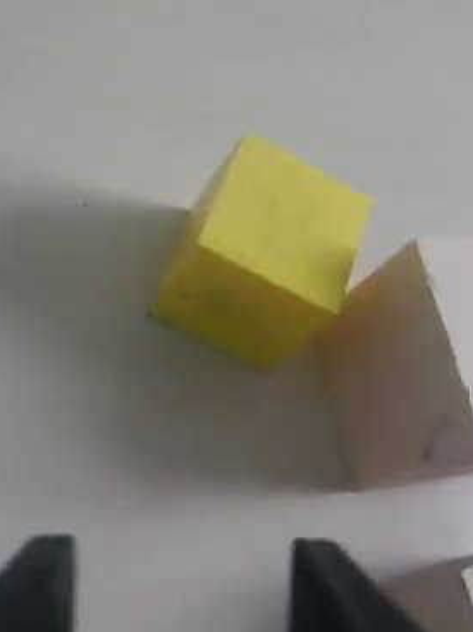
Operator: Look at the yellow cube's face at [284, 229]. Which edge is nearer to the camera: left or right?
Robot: left
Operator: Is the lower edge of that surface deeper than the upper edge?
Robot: nope
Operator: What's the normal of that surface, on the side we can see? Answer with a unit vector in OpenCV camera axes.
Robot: [0.39, -0.44, -0.80]
